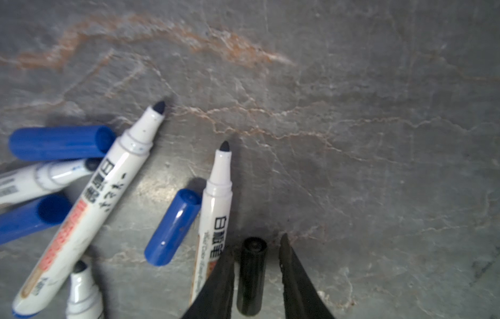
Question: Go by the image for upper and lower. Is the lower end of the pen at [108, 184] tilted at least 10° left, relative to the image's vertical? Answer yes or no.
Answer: yes

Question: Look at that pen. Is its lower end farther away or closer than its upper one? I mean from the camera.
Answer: farther away

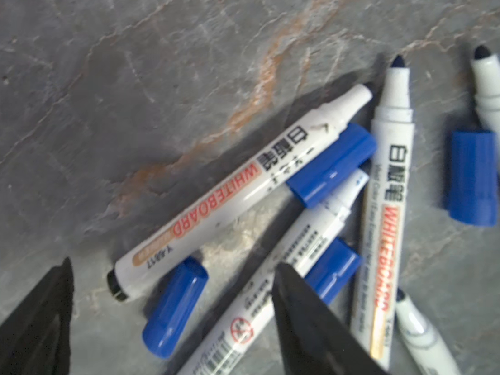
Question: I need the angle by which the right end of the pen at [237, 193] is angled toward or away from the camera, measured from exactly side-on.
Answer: away by 1°

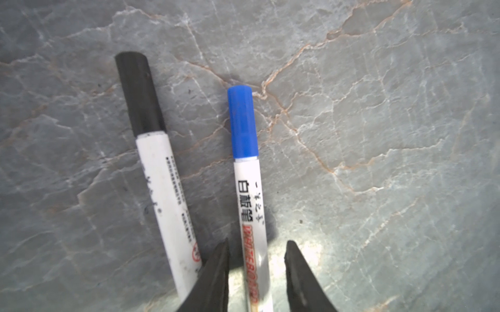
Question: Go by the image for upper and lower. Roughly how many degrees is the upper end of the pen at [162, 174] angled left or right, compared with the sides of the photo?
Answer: left by 16°

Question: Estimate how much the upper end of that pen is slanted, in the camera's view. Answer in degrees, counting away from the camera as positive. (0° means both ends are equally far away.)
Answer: -3

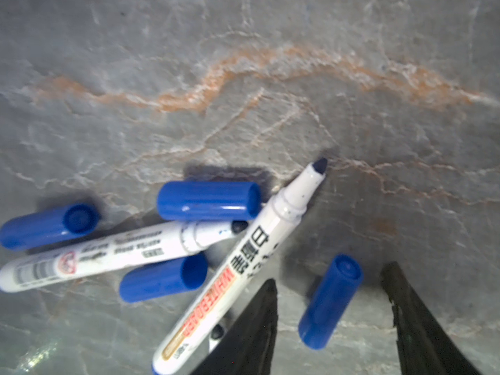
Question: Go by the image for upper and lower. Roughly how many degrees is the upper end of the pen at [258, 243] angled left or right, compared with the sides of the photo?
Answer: right by 38°

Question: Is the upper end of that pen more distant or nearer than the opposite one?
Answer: nearer

